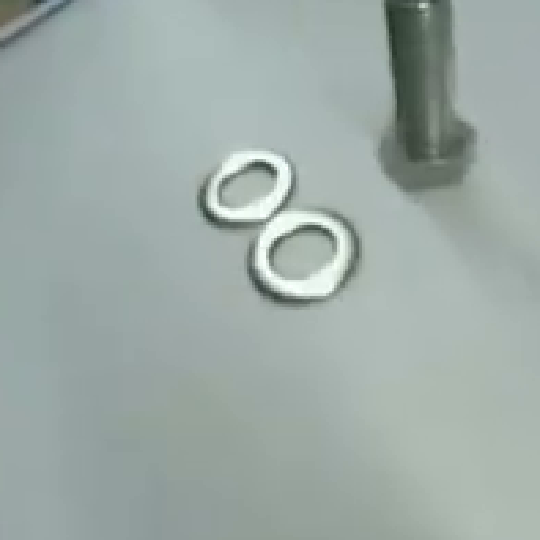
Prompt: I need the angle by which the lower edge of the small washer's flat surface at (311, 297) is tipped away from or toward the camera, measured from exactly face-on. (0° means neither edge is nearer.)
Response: 35° toward the camera

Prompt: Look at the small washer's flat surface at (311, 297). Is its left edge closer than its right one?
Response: no

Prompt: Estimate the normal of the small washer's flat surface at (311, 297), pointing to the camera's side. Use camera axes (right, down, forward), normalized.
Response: [-0.26, -0.59, -0.76]

